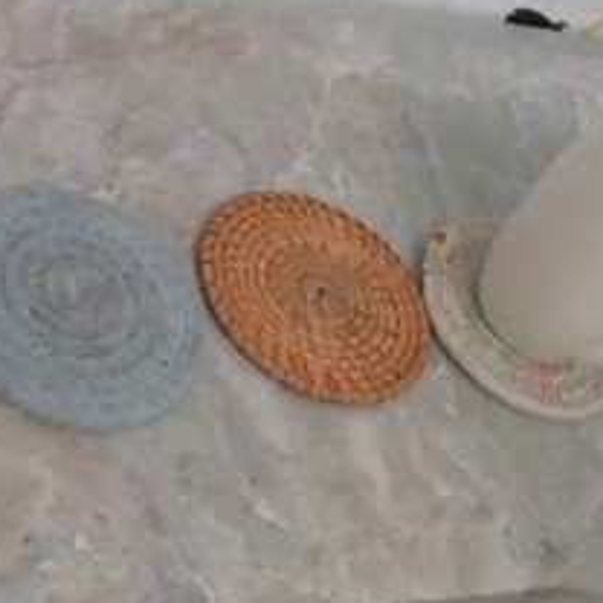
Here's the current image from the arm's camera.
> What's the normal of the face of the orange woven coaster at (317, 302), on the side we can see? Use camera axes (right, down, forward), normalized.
x=0.46, y=-0.57, z=-0.68
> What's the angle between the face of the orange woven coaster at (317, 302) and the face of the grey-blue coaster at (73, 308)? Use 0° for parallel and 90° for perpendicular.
1 degree
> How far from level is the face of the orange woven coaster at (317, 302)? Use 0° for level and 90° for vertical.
0 degrees
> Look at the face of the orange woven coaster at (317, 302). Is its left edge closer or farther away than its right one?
Closer
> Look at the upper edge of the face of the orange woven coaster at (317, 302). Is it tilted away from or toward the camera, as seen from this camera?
Away from the camera
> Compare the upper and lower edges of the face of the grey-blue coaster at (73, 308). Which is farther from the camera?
The upper edge
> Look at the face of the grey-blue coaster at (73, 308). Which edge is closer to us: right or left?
The left edge
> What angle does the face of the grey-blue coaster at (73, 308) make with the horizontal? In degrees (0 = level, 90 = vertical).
0 degrees
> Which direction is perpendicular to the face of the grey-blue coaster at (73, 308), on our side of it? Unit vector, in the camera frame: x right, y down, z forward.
x=0.47, y=-0.57, z=-0.67
